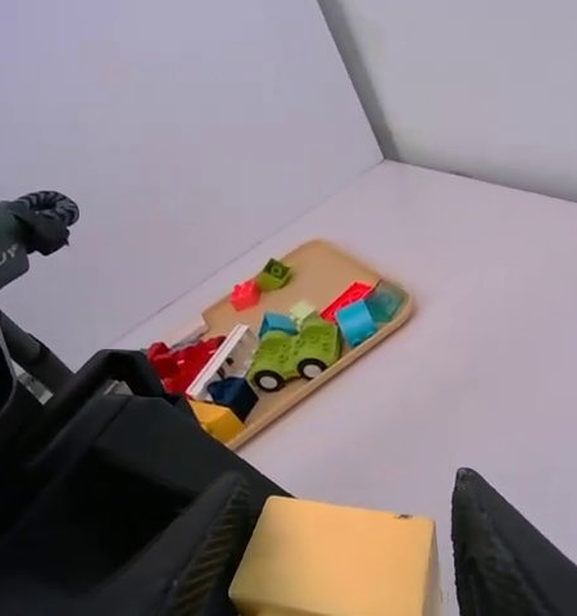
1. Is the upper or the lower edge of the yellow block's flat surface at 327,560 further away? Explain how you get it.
Normal (right, down, forward): (-0.18, -0.81, -0.56)
Result: the upper edge
